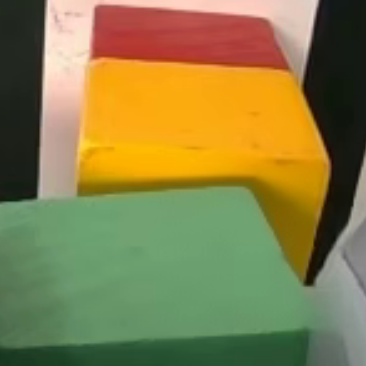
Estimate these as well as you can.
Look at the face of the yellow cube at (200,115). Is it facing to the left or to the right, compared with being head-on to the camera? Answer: Right
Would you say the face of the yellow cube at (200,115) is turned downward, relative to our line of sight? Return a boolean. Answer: False
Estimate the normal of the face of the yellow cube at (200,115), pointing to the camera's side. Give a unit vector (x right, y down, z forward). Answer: (0.12, -0.89, -0.45)
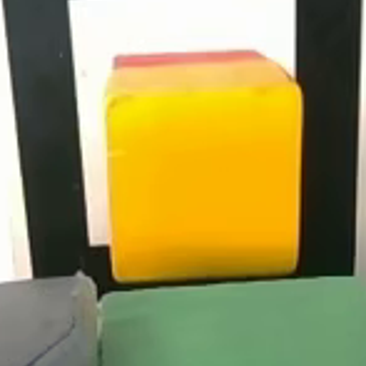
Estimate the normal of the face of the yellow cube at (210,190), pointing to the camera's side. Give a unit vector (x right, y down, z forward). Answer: (0.03, 0.29, -0.96)
